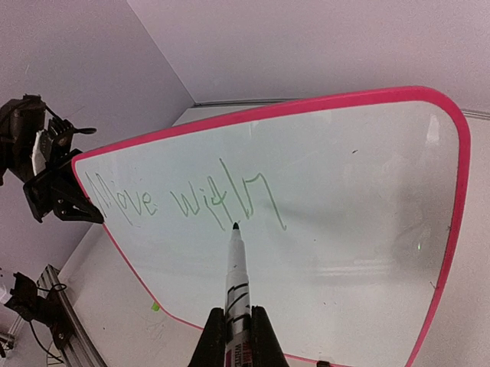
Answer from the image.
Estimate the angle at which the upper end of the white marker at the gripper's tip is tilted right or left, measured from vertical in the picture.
left by 1 degree
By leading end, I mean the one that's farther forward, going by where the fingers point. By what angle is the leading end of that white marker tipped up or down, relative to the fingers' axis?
0 degrees
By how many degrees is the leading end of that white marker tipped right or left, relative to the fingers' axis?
left by 1 degree
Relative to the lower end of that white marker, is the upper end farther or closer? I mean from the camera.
farther
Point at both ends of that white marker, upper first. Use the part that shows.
(236,222) and (239,366)
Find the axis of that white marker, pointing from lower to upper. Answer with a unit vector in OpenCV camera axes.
[-0.04, -0.44, 0.90]
